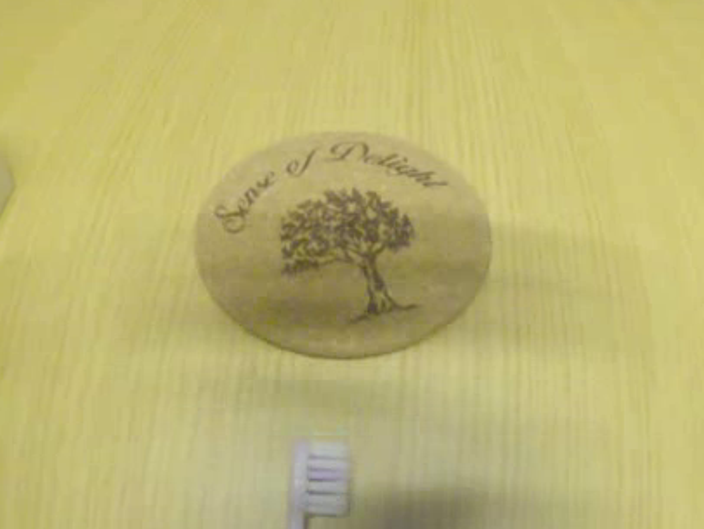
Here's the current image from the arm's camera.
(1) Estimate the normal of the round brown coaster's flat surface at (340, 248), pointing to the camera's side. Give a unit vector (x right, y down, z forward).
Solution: (0.03, -0.57, -0.82)
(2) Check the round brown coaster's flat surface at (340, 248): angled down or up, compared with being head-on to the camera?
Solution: Up
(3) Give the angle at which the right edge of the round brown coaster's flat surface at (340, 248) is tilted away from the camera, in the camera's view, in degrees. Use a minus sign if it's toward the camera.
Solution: 1
